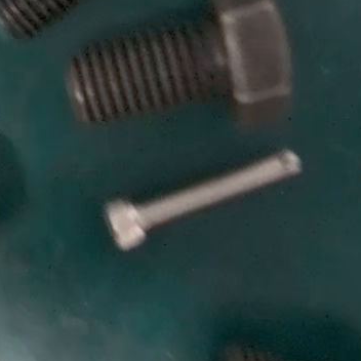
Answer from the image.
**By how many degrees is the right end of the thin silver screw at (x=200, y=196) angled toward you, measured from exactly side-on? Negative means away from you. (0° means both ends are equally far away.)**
-15

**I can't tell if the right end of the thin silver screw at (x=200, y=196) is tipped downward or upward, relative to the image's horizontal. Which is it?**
Up.

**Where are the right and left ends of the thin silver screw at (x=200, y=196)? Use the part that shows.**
(x=299, y=159) and (x=109, y=231)

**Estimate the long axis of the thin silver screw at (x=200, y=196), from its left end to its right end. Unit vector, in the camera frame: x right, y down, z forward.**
(0.91, -0.34, 0.23)

